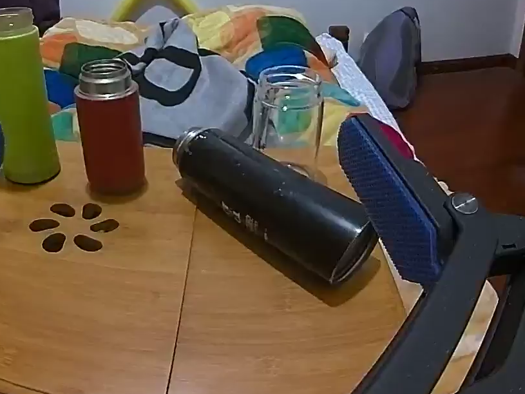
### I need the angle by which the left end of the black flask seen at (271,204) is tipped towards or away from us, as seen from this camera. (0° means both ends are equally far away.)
away by 35°

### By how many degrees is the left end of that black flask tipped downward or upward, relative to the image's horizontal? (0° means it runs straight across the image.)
up by 31°

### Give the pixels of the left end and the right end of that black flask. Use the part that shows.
(176,142) and (368,258)

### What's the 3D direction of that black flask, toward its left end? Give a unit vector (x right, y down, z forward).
[-0.70, -0.45, 0.55]

